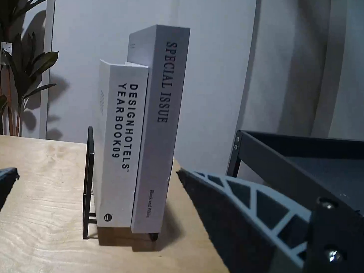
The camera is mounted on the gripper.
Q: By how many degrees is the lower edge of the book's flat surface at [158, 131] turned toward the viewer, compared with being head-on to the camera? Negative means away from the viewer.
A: -19
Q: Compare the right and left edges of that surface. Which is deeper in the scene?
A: Right
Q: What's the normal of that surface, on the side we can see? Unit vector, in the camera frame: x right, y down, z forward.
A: (0.36, 0.33, -0.87)
